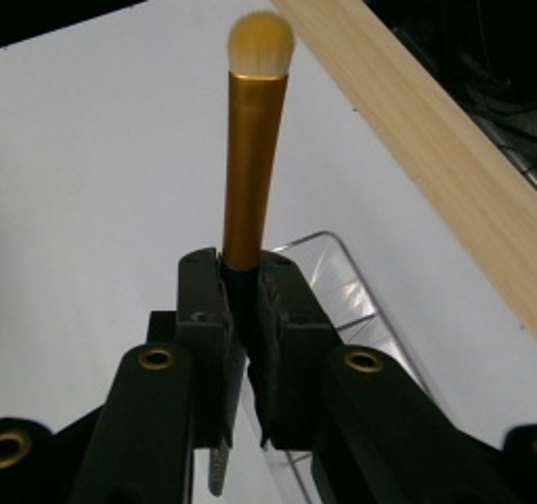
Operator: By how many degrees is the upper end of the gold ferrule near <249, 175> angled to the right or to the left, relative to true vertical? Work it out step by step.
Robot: Ends: upper <259, 75>; lower <239, 270>
Axis, lower to upper (right, down, forward): (0.12, -0.76, -0.64)
Up: (0.11, -0.42, -0.90)
Result: 2° left
